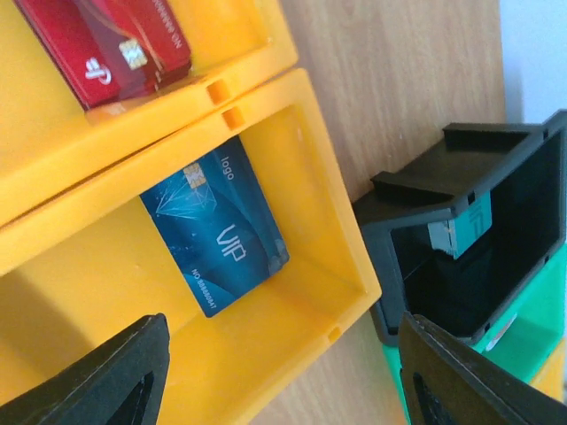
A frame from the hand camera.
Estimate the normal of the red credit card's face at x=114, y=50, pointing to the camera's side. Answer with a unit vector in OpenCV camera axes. (0.54, 0.24, -0.81)
